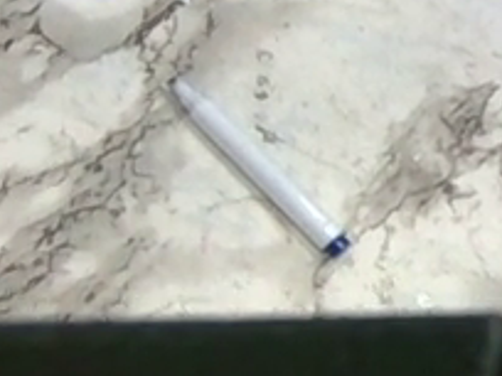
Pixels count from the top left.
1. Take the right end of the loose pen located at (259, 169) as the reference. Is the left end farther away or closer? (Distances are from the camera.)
farther away
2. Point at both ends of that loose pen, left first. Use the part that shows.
(172, 82) and (343, 252)
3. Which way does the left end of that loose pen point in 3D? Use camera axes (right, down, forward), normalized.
x=-0.65, y=-0.73, z=0.20
